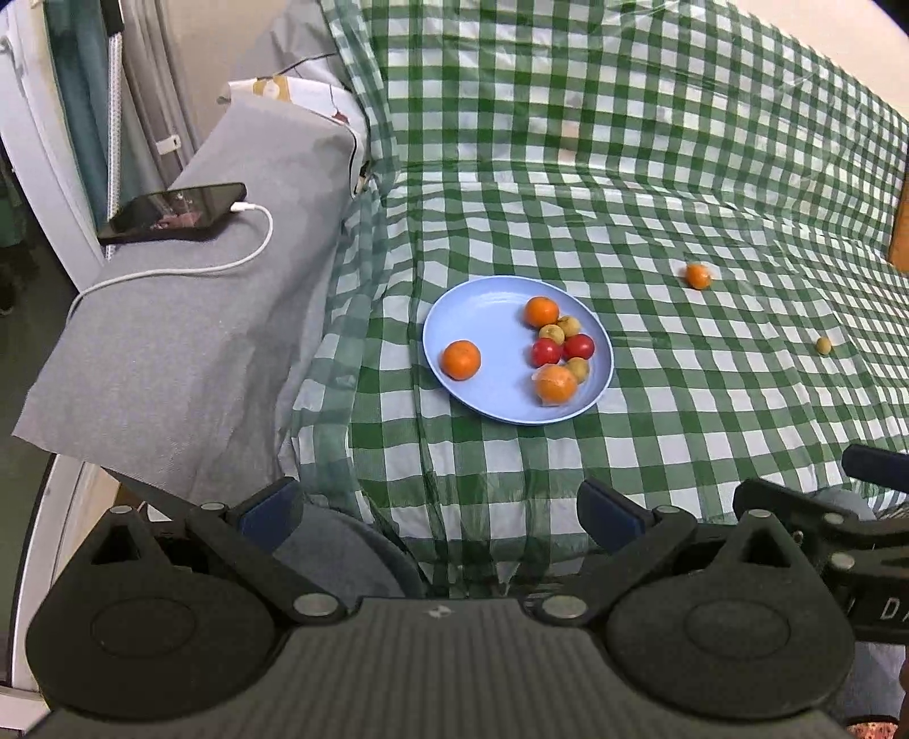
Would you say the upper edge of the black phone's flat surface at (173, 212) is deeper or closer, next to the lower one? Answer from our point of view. Deeper
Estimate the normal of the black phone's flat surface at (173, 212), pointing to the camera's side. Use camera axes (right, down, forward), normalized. [0.07, -0.58, -0.81]
